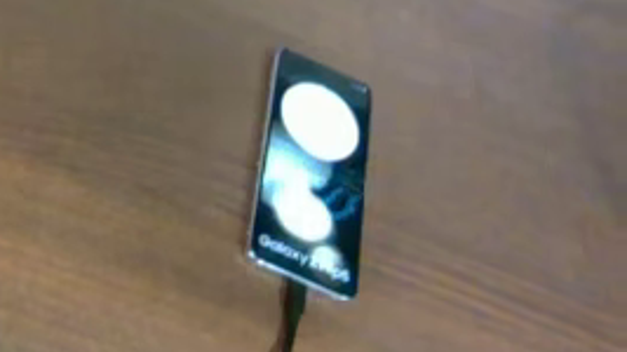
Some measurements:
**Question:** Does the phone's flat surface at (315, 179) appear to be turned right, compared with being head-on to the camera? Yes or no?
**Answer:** Yes.

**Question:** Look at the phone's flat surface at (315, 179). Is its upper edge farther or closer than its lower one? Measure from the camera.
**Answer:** Farther.

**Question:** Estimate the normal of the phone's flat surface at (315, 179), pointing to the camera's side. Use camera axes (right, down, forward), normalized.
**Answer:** (0.61, -0.40, -0.69)

